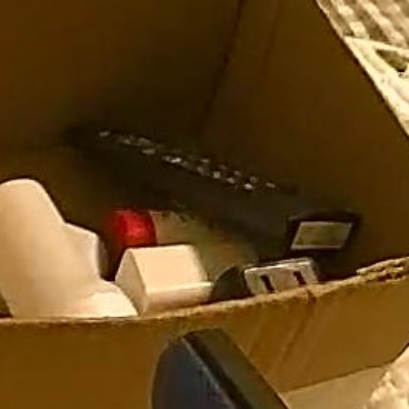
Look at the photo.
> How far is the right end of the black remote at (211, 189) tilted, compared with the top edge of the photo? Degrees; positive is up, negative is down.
-23
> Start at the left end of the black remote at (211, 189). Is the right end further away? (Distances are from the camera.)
Nope
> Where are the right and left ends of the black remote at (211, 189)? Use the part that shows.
(348, 248) and (72, 131)
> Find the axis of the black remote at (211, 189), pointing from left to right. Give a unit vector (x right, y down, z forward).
[0.65, 0.29, -0.70]
